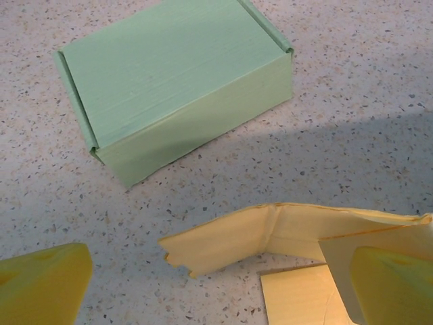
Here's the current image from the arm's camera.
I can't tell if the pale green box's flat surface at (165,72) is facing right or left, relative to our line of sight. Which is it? Left
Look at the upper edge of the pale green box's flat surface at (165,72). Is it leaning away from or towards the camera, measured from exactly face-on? Away from the camera
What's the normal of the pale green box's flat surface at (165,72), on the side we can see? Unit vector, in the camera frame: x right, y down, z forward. (-0.11, -0.37, -0.92)
